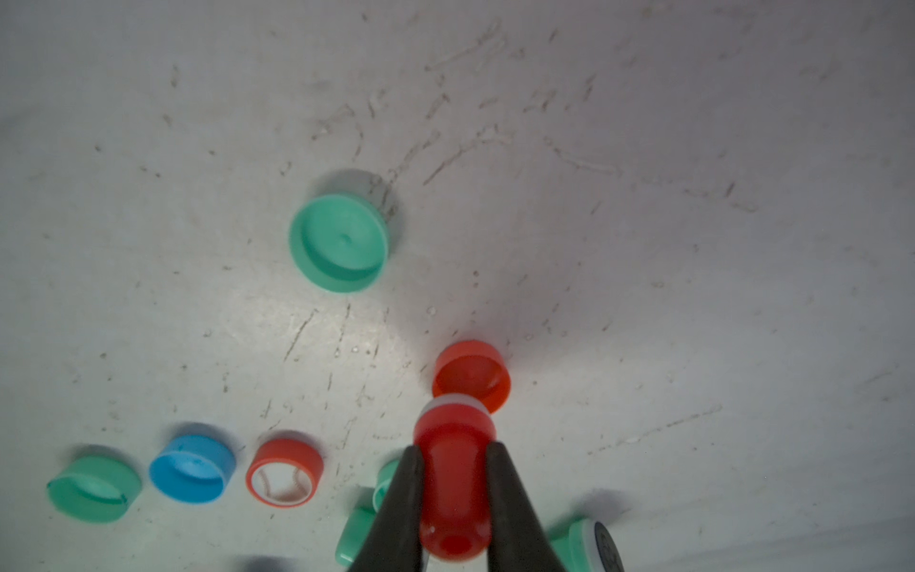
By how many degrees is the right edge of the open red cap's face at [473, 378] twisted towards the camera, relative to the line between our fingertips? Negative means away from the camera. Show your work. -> Normal (right, down, forward): (0.05, 0.29, -0.95)
Line between the fingertips: (1.00, 0.01, 0.01)
Result: -2
